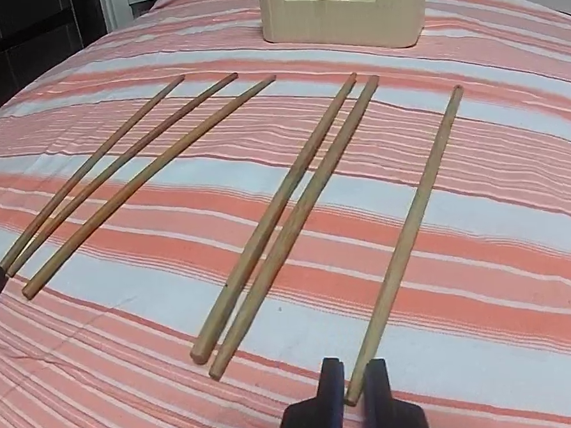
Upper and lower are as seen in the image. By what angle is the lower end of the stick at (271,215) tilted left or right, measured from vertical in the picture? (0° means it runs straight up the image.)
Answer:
Left by 29 degrees
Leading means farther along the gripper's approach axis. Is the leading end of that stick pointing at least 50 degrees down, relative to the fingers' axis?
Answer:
No
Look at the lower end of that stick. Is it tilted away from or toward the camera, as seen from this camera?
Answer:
Toward the camera
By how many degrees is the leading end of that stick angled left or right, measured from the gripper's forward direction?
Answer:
Right by 17 degrees
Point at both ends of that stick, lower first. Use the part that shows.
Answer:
(196,362) and (356,74)
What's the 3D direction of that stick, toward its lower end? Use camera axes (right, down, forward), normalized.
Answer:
(-0.35, 0.66, -0.67)
